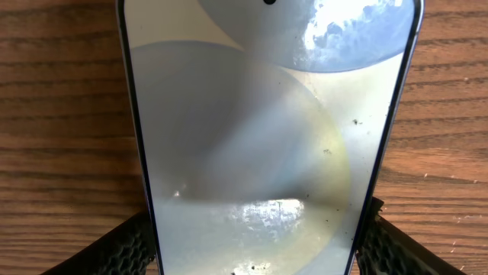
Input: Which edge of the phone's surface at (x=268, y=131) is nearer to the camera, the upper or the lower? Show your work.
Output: Normal (right, down, forward): (0.00, 0.37, -0.93)
Result: The upper edge.
